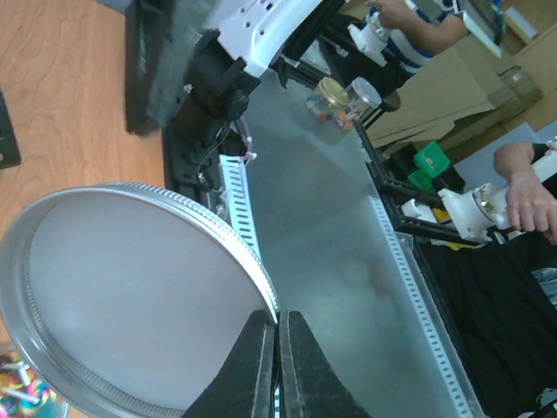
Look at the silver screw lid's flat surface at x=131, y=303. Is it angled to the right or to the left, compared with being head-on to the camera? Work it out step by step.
Normal (right, down, forward): [-0.13, 0.38, -0.92]
Result: Left
